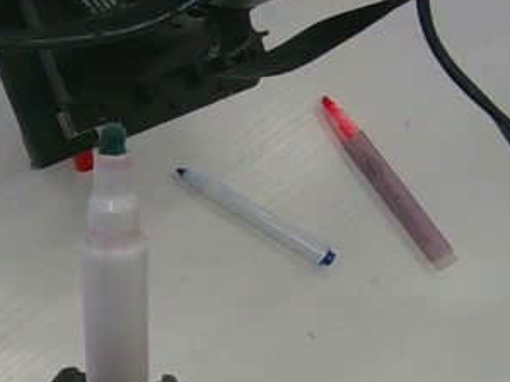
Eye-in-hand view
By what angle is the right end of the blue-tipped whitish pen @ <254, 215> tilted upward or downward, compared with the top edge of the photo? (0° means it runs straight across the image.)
31 degrees down
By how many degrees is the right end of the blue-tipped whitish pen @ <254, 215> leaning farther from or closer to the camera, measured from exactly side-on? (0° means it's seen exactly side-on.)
5 degrees farther
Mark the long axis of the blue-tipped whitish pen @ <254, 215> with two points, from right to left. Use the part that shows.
<333, 263> and <175, 169>
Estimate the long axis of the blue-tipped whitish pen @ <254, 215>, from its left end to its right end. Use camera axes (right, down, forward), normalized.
[0.85, 0.51, 0.07]
